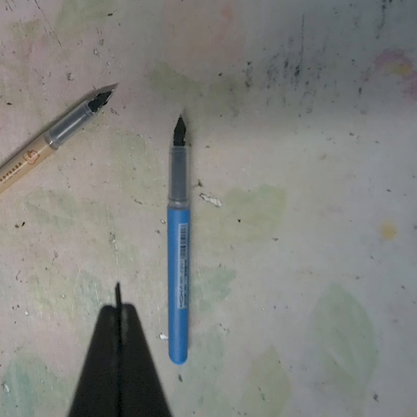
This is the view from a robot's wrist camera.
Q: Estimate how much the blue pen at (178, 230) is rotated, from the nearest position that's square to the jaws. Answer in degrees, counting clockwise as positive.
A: 0
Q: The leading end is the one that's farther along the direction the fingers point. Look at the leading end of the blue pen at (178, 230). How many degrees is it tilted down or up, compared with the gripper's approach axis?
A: 65° up
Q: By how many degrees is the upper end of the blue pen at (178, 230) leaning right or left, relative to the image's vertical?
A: 0°
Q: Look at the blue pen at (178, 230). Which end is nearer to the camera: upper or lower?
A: Upper
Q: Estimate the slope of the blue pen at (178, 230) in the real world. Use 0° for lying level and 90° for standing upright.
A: 2°
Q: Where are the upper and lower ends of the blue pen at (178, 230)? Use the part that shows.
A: (178, 116) and (178, 364)
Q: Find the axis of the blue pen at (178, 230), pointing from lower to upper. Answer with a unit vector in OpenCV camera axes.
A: (0.03, -0.97, -0.24)
